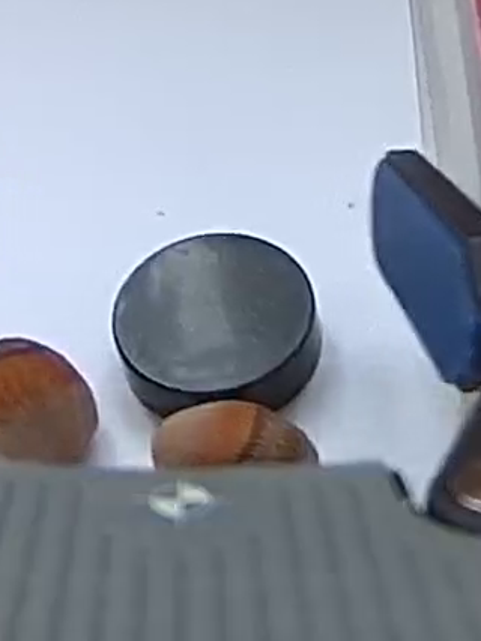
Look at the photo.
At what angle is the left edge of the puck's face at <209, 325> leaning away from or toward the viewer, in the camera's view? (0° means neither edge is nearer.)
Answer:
Away from the viewer by 9 deg
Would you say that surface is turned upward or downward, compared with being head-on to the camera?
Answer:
Upward
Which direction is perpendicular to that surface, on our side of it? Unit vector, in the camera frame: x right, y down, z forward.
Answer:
x=-0.11, y=-0.56, z=-0.82
